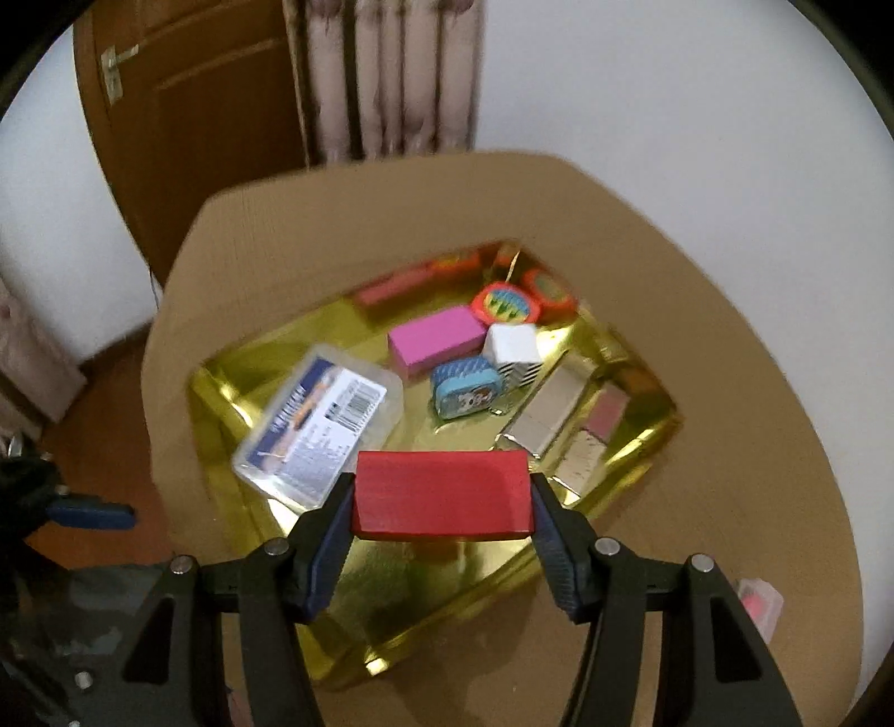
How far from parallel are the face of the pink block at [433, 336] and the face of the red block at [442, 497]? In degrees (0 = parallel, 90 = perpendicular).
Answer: 7 deg
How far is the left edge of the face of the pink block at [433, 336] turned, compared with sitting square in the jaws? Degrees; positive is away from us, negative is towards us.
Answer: -6
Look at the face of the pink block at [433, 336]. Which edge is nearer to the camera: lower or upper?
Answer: the lower edge
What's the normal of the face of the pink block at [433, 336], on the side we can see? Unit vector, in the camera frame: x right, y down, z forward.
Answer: [0.11, -0.54, -0.83]
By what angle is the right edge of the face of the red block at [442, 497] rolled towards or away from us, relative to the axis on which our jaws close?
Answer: 0 deg
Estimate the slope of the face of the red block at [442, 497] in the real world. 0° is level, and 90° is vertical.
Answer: 7 deg
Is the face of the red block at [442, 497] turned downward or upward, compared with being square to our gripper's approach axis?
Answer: upward
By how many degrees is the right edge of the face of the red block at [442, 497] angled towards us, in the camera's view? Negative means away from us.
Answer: 1
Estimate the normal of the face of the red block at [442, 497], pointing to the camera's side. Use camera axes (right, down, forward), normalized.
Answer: [0.00, -0.50, -0.87]
